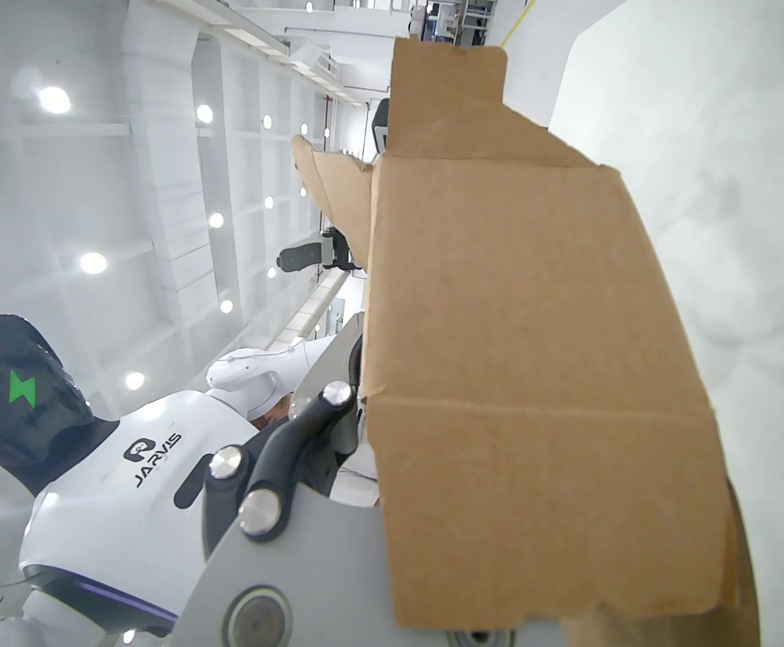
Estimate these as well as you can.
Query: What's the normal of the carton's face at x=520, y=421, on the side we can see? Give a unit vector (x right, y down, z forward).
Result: (-0.01, -0.39, -0.92)
